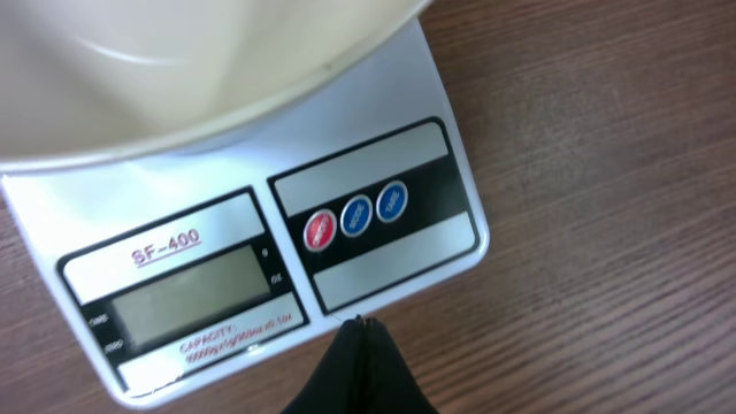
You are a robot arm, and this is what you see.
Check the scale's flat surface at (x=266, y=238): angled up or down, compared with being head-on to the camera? Down
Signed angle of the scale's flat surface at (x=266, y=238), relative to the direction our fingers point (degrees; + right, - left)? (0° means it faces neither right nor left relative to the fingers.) 11
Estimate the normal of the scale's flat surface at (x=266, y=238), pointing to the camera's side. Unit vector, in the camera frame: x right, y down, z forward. [0.18, 0.10, -0.98]
